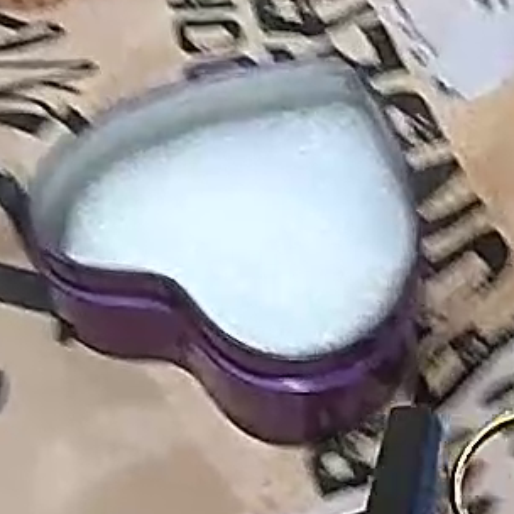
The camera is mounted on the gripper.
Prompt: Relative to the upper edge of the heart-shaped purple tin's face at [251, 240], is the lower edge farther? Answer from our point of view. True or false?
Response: false

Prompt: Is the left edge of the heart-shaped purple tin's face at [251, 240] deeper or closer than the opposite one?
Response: deeper

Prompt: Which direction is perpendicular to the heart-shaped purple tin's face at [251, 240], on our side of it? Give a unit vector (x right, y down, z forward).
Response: x=-0.12, y=-0.66, z=-0.74

